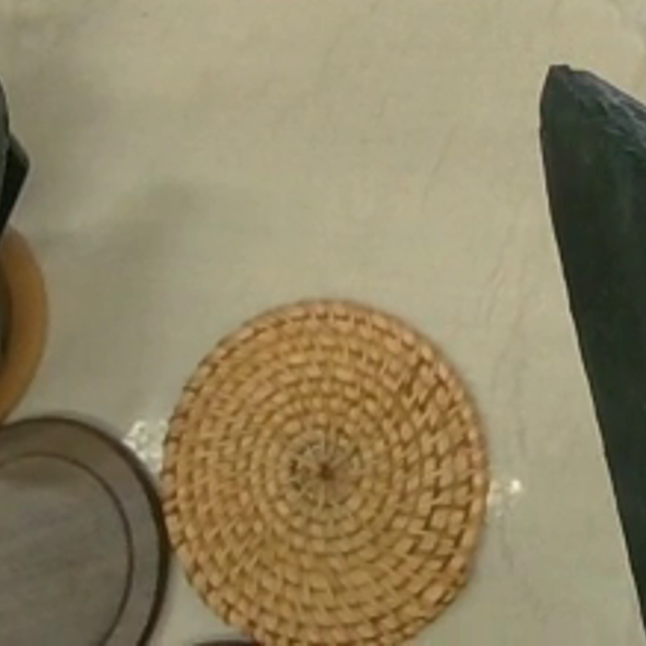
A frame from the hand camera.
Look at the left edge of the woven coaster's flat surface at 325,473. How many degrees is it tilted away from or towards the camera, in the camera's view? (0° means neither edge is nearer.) 9 deg away from the camera
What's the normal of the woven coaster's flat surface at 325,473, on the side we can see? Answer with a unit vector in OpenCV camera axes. (-0.16, -0.14, -0.98)
